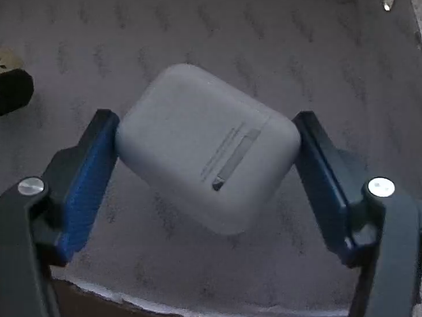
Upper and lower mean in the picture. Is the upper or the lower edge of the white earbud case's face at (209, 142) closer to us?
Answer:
Lower.
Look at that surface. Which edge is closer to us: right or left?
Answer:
Right.
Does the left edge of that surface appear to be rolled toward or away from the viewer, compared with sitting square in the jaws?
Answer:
Away.
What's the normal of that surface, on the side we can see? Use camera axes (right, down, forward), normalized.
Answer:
(-0.16, -0.25, -0.95)
